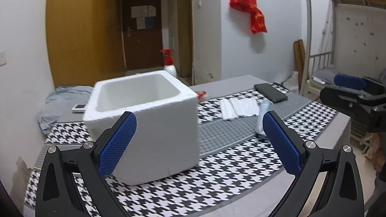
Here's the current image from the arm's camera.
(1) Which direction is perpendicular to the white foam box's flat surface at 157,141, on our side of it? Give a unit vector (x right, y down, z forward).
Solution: x=0.46, y=0.42, z=-0.79
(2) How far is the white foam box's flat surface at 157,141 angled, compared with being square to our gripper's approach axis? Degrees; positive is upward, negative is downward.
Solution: 3
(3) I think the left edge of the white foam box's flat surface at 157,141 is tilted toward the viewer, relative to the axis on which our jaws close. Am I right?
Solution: yes
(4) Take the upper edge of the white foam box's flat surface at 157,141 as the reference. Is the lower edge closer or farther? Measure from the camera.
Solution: farther
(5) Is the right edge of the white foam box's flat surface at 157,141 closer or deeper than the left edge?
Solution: deeper
